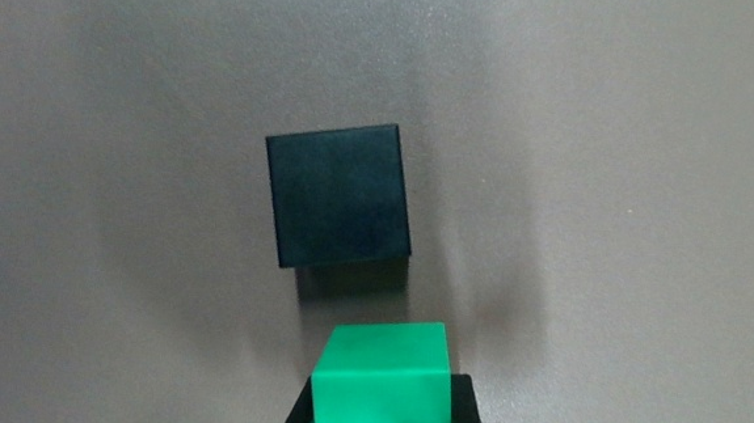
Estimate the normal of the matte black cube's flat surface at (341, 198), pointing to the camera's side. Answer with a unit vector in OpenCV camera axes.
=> [-0.08, 0.00, -1.00]
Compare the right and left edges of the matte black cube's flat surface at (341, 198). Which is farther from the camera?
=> the left edge
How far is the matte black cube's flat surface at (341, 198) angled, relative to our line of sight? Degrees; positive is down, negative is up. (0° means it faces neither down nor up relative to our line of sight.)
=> -1
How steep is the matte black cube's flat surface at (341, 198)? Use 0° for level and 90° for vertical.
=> 1 degree
